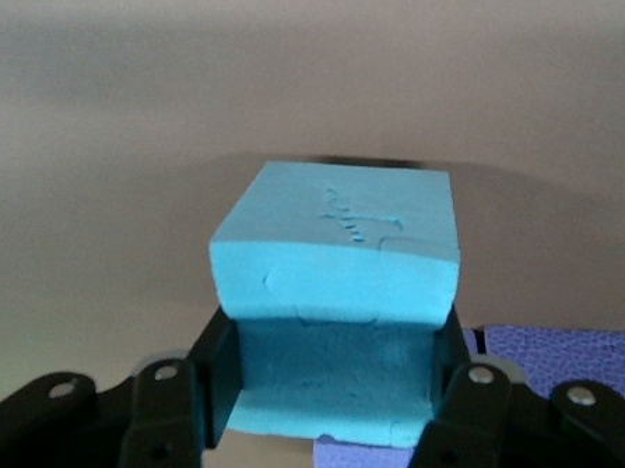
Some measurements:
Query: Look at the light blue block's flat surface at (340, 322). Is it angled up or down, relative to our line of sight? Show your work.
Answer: Normal (right, down, forward): [-0.16, 0.48, -0.86]
Result: Down.
